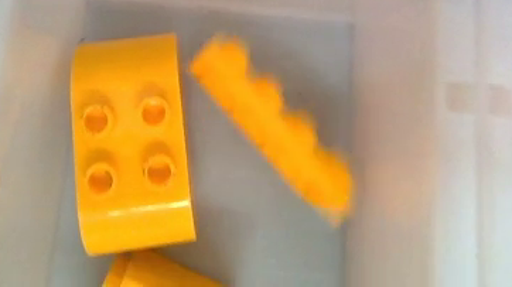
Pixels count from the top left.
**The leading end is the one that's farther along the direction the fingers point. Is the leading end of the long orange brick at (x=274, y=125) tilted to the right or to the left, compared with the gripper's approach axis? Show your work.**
Ends: upper (x=205, y=44); lower (x=349, y=214)
Axis, lower to upper (right, down, forward): x=-0.66, y=-0.75, z=-0.03
Fingers: x=0.01, y=-0.71, z=0.71
Result: To the left

